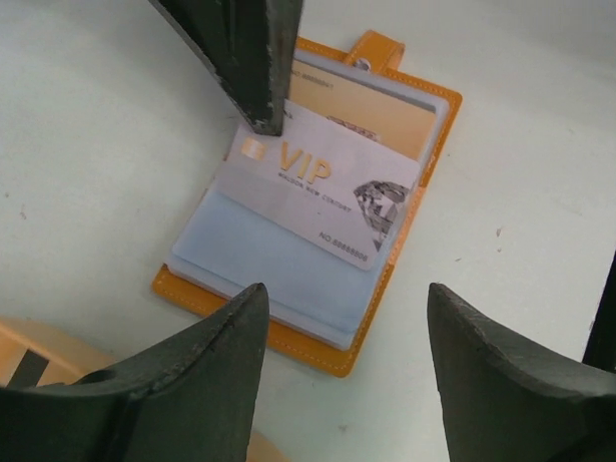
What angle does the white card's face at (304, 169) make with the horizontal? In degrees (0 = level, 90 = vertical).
16 degrees
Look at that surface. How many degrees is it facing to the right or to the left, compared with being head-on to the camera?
16 degrees left
